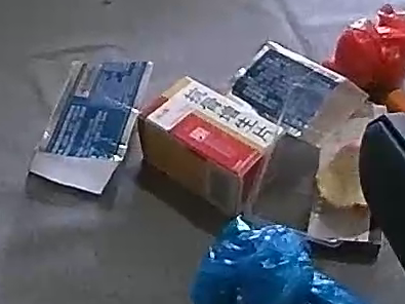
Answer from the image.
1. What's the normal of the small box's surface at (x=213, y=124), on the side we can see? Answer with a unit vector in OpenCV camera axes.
x=0.01, y=-0.65, z=-0.76
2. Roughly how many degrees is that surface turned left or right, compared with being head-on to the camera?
Right by 1°.
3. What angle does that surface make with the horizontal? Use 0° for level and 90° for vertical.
1°.
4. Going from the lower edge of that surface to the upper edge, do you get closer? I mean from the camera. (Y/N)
N
